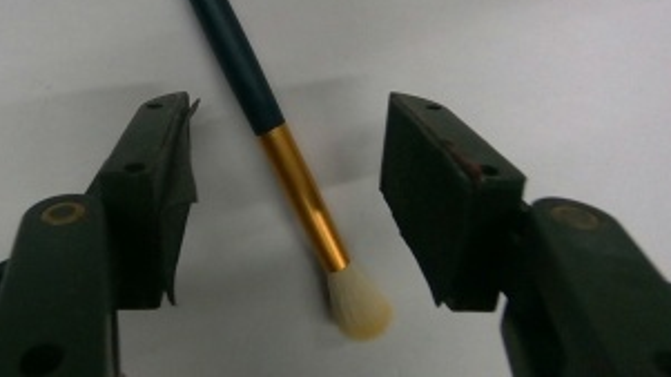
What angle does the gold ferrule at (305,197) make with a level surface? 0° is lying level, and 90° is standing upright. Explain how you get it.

Ends: upper (271,130); lower (341,269)
Axis, lower to upper (right, down, forward): [-0.42, -0.86, -0.28]
Up: [0.30, 0.18, -0.94]
Result: 1°

